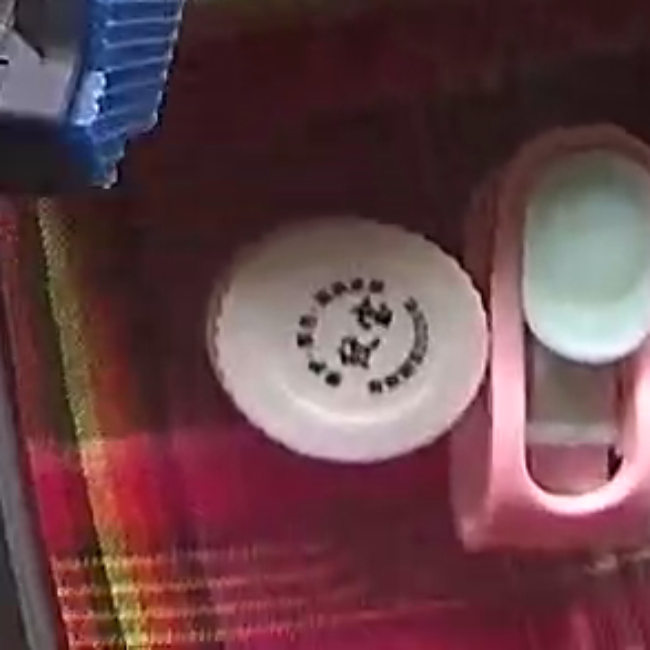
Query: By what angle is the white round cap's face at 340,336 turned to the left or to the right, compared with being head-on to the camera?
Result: 9 degrees right
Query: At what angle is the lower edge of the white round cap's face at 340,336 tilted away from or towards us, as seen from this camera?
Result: 5 degrees away
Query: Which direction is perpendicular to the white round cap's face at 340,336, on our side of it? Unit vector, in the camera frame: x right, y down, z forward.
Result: [0.15, 0.08, -0.98]
